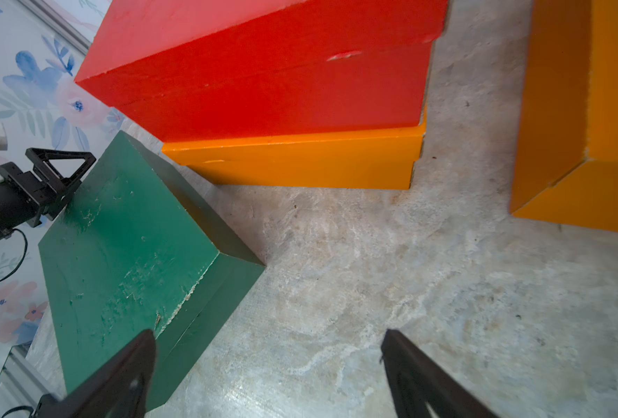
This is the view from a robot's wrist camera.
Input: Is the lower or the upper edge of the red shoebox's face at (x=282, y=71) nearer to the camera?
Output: Upper
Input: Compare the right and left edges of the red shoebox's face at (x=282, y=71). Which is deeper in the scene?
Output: Left
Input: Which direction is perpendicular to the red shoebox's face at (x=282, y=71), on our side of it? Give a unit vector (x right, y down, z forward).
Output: (-0.18, 0.95, -0.26)
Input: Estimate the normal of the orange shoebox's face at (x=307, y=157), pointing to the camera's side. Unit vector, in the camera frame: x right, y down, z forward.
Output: (-0.17, 0.94, -0.28)
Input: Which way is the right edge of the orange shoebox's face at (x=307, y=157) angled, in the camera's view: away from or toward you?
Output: Toward
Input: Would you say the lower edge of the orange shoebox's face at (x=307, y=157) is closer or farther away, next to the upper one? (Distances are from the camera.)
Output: Farther away
